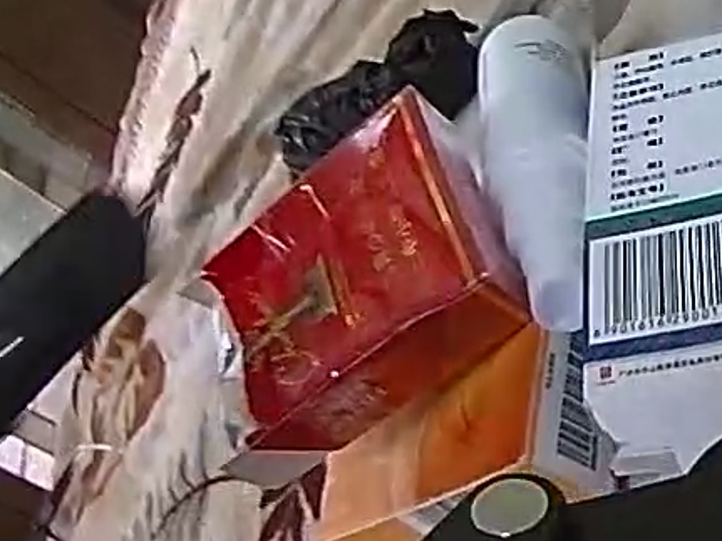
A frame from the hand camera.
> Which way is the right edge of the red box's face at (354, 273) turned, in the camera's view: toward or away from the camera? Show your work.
Normal (right, down, forward): [-0.65, -0.33, -0.69]
Result: Toward
